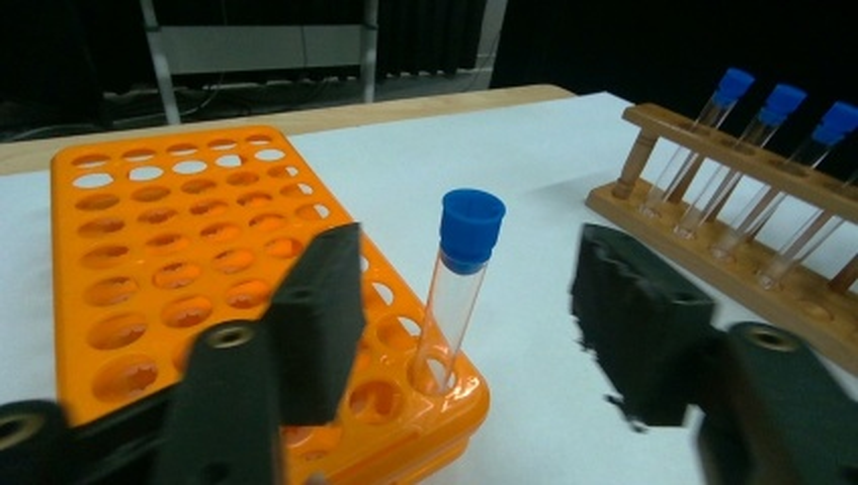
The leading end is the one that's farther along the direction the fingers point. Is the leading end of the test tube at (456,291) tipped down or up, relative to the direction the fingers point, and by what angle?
Down by 68 degrees.
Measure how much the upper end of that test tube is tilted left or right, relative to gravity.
Right by 2 degrees.
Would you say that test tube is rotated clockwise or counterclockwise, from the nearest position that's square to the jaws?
Clockwise.
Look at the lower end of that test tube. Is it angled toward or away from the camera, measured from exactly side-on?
Away from the camera.
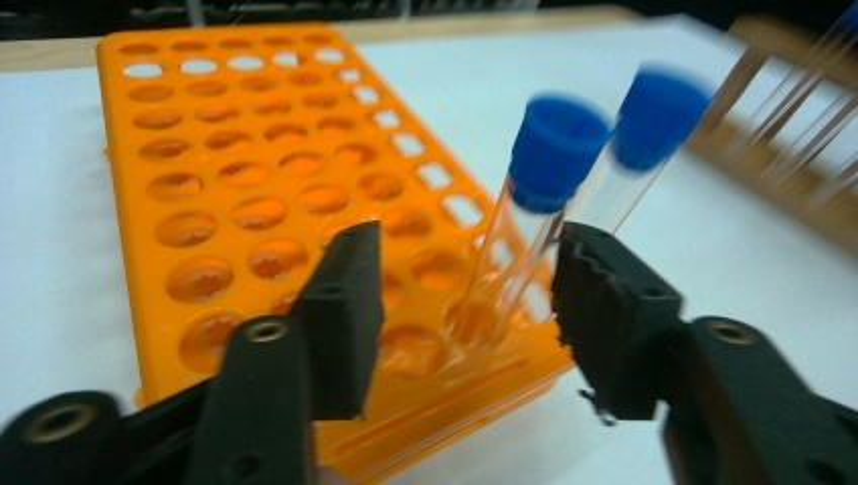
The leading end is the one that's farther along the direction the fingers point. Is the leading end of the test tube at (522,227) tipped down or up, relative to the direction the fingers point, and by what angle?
Down by 58 degrees.
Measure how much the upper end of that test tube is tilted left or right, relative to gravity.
Right by 1 degree.
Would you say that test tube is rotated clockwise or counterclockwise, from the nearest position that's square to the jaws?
Clockwise.
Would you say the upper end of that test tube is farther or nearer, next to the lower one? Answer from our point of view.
Nearer.
